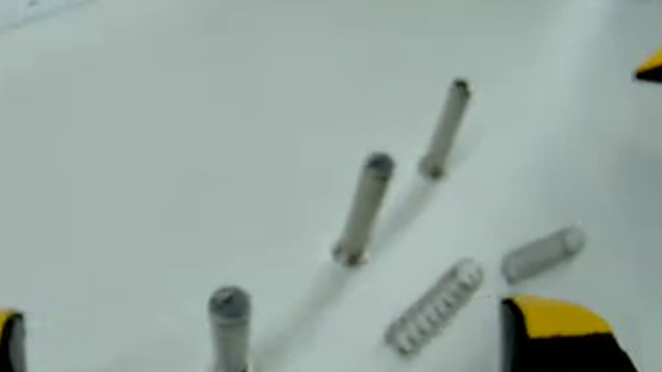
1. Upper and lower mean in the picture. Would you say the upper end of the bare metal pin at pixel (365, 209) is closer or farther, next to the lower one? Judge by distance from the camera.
Closer.
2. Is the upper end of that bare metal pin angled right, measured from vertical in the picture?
Yes.
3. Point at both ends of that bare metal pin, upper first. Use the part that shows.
(382, 152) and (346, 264)
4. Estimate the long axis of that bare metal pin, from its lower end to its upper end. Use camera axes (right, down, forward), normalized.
x=0.15, y=-0.69, z=-0.71
